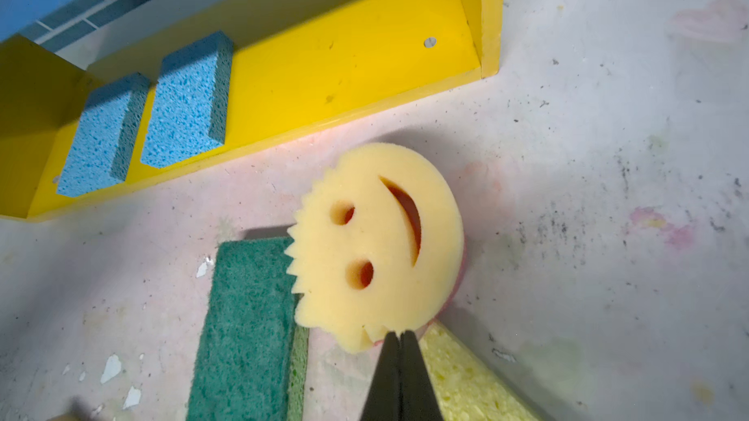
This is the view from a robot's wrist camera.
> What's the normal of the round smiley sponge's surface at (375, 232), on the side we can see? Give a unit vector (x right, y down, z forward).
[-0.36, -0.26, -0.89]
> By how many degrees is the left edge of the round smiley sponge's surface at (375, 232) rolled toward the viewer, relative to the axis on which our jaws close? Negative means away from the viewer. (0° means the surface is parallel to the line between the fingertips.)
-18
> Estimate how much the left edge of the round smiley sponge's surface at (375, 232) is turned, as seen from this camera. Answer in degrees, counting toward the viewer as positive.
-22
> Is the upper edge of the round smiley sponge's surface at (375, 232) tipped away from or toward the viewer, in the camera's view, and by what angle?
12° away
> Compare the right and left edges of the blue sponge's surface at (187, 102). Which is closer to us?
Right
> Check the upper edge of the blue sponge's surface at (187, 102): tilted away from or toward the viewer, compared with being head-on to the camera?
Away
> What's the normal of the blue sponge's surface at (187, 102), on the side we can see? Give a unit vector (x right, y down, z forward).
[-0.36, -0.25, -0.90]
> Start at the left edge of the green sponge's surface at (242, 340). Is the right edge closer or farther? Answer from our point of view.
Closer
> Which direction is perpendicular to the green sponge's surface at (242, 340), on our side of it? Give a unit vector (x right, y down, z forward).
[-0.35, -0.24, -0.91]
